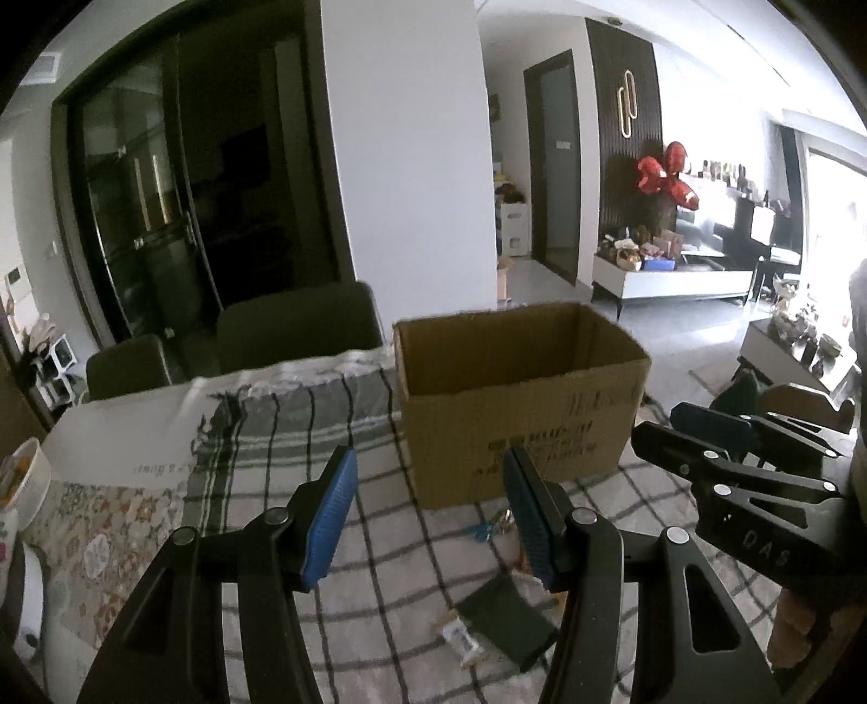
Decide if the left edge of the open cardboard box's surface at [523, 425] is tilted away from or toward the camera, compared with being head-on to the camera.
Toward.
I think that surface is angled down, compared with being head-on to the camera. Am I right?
Yes.
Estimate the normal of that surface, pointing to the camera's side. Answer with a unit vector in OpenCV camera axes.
[0.11, 0.50, -0.86]
